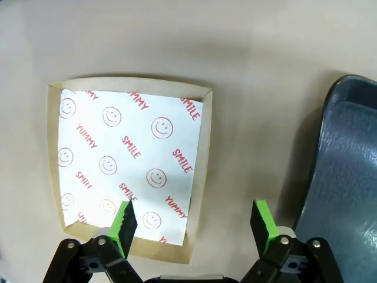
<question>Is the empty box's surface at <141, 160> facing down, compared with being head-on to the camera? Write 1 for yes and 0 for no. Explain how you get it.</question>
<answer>Normal (right, down, forward): [-0.05, 0.23, -0.97]
Result: 1</answer>
